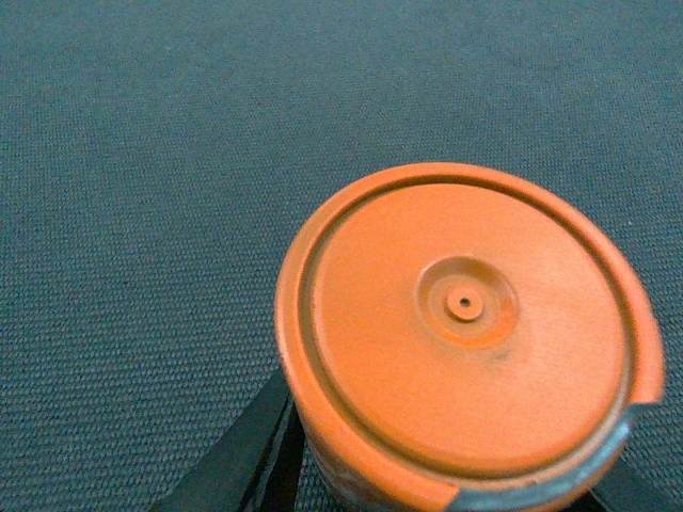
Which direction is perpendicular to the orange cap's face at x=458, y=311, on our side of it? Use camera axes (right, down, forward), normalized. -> (0.00, -0.40, -0.92)
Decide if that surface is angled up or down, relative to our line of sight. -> Up
